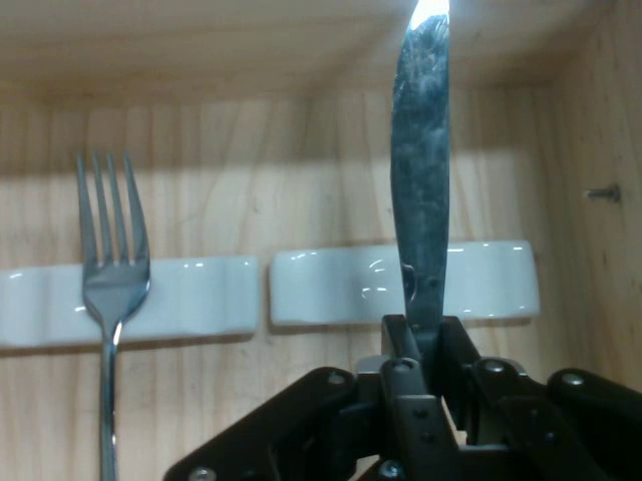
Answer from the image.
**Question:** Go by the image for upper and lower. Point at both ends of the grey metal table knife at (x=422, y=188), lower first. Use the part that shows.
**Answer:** (x=424, y=366) and (x=420, y=0)

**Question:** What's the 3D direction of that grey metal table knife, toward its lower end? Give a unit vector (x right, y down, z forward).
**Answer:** [0.04, 0.98, 0.18]

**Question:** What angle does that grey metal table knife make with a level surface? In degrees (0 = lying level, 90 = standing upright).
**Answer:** 24 degrees.

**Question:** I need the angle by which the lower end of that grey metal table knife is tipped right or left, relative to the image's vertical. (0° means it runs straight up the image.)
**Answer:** 1 degree right.

